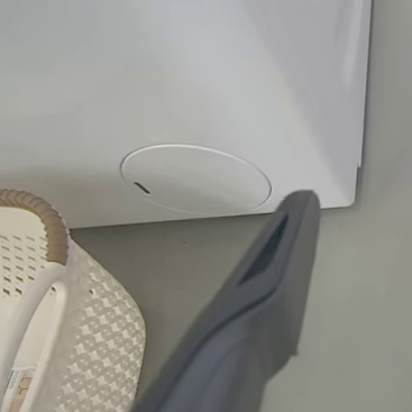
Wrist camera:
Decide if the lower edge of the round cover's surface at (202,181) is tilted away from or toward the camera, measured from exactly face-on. Away from the camera
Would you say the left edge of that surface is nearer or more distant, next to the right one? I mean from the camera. More distant
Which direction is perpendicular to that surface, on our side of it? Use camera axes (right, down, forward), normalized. (-0.16, 0.90, -0.41)
